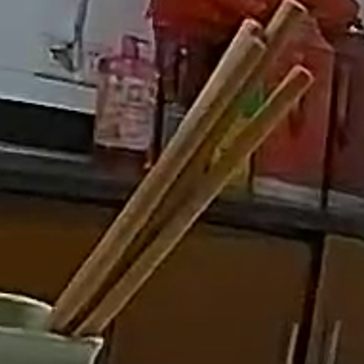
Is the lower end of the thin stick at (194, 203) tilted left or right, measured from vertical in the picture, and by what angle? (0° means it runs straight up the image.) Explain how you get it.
Ends: lower (80, 339); upper (303, 65)
Result: 39° left.
